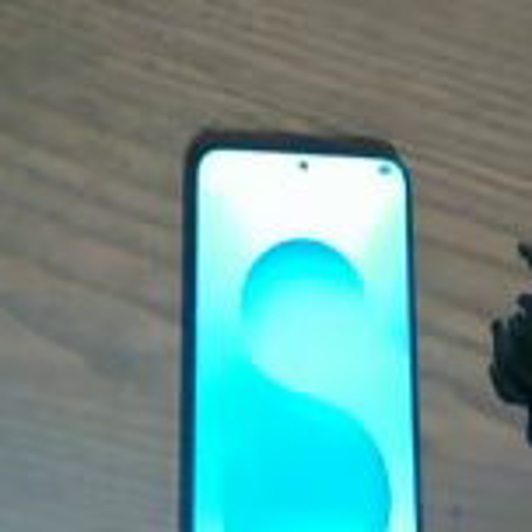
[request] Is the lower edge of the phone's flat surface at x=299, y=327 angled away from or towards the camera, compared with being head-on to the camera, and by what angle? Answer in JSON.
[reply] {"direction": "away", "degrees": 5}
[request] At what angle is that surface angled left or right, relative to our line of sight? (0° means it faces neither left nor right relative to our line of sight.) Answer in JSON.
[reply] {"direction": "right", "degrees": 24}
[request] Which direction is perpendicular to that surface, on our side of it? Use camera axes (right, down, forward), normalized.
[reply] x=0.38, y=0.03, z=-0.92
